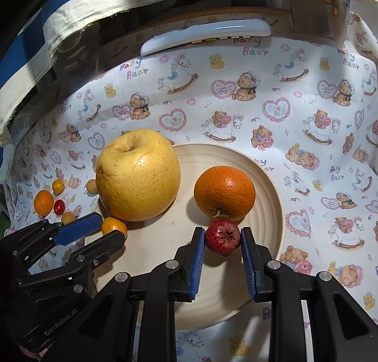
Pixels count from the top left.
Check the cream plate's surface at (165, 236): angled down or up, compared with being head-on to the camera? Up
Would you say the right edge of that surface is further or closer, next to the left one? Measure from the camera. Closer
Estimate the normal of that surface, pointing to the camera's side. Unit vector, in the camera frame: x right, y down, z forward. x=-0.28, y=-0.64, z=-0.71
